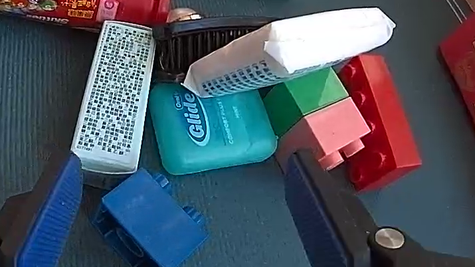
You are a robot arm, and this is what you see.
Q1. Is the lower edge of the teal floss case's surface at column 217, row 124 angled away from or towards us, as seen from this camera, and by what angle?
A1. 26° towards

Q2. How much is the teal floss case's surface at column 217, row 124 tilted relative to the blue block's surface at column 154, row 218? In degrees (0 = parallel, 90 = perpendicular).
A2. 3°

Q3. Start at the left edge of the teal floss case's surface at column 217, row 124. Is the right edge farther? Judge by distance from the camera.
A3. yep

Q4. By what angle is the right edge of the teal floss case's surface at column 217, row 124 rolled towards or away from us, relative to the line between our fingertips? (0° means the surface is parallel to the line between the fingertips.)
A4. 15° away

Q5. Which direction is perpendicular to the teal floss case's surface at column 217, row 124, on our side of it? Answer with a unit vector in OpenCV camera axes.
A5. (0.38, -0.39, -0.84)

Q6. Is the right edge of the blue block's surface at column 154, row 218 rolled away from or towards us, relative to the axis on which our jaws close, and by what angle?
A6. 16° away

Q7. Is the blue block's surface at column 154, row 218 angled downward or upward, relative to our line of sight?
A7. up

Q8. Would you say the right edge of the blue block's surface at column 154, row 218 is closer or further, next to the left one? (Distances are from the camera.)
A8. further

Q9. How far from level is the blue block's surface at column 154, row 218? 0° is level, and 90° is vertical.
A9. 1°

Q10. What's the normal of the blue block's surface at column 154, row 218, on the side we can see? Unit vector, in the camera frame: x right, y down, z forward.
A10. (0.39, -0.43, -0.81)

